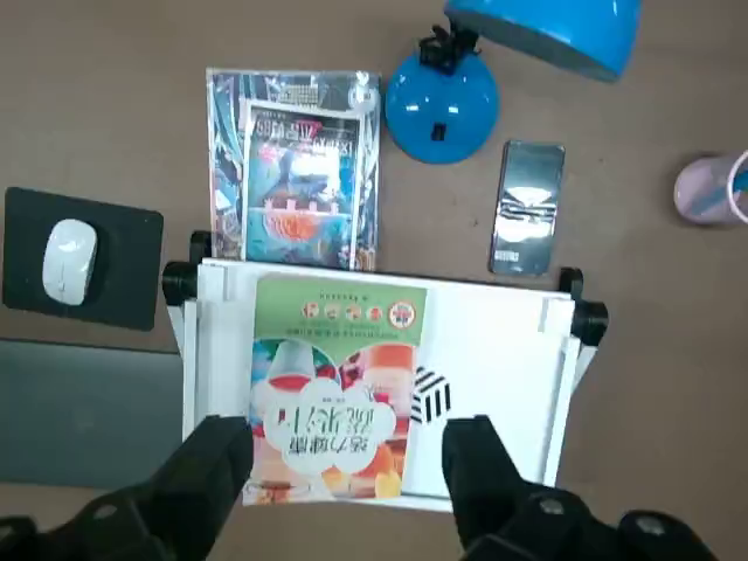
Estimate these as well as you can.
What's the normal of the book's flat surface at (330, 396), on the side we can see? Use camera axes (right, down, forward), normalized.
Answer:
x=0.14, y=0.17, z=-0.98
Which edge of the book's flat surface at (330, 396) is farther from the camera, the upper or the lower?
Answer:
Lower.
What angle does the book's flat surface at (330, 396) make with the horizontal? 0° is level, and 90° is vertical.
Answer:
10 degrees.
